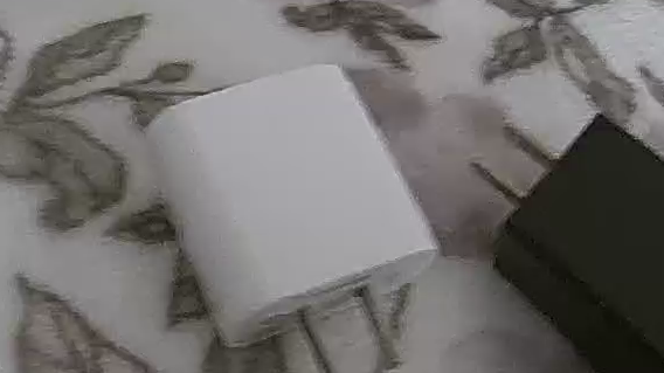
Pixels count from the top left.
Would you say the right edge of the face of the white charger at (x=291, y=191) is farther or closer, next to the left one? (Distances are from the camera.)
Farther.
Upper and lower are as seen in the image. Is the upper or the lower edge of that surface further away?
The upper edge.
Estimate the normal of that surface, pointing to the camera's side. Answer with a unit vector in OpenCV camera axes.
(0.22, -0.44, -0.87)
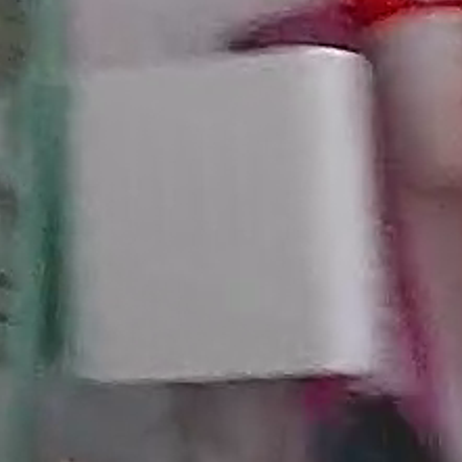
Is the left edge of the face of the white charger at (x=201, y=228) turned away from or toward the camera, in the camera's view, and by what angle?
Away from the camera by 12°.
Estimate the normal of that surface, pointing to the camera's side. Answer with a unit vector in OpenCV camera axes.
(-0.18, -0.08, -0.98)
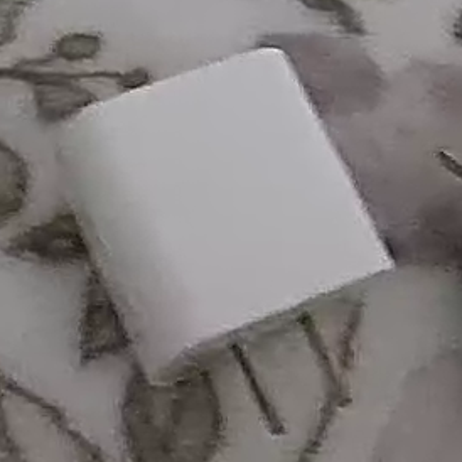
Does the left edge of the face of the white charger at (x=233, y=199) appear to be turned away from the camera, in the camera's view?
No.
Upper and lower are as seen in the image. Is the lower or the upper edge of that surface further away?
The upper edge.
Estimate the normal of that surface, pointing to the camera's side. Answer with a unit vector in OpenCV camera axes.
(0.18, -0.35, -0.92)
